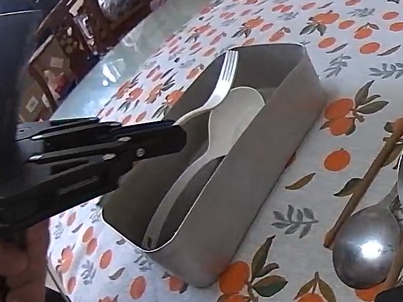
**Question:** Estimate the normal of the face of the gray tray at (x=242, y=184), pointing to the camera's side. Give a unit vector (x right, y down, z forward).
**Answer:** x=0.60, y=0.16, z=-0.78

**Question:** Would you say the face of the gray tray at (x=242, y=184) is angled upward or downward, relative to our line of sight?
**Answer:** down

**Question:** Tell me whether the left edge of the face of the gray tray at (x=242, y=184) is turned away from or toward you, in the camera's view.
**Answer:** toward

